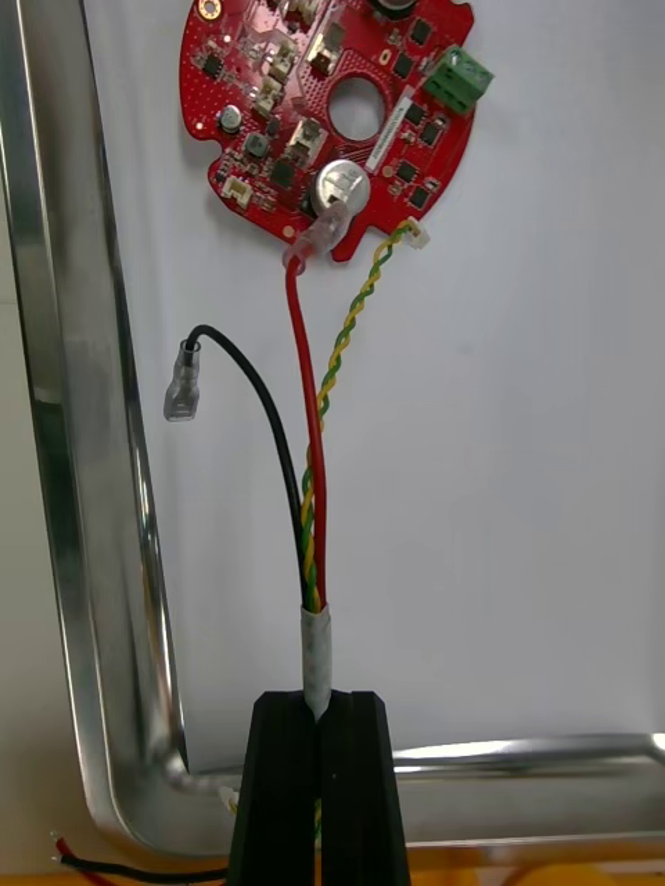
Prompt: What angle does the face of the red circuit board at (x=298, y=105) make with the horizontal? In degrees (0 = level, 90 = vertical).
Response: 9°

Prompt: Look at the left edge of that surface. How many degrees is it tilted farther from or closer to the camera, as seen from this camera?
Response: closer to the camera by 8°

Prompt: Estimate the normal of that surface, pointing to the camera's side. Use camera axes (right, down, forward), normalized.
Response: [0.19, 0.26, -0.95]

